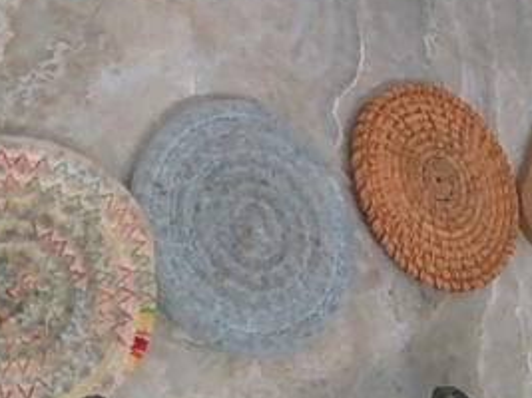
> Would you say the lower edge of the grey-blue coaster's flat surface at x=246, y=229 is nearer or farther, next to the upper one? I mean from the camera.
Nearer
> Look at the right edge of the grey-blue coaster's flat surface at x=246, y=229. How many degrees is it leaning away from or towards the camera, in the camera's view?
Away from the camera by 29 deg
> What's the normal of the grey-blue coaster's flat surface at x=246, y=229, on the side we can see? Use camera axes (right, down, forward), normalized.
(0.50, -0.29, -0.82)
